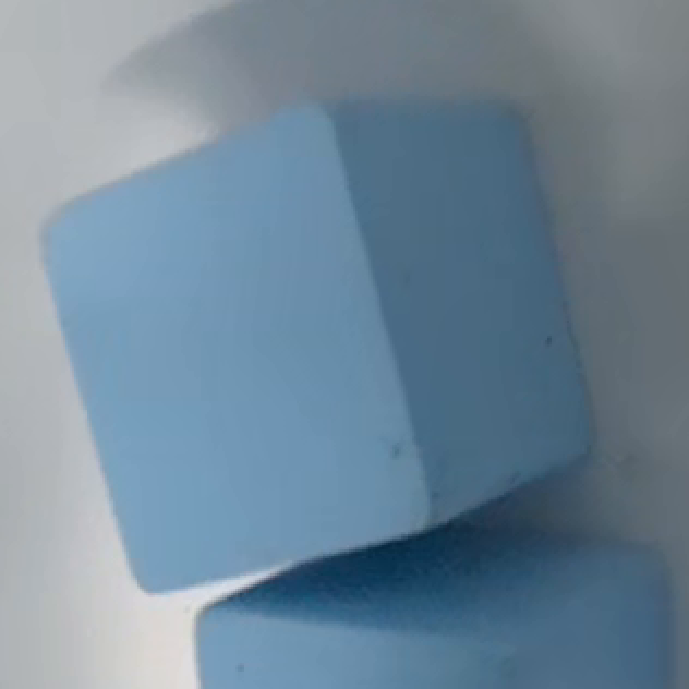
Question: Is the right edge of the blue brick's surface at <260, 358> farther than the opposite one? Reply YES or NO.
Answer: NO

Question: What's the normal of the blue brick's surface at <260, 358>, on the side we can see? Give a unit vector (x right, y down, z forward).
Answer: (-0.49, 0.10, -0.86)

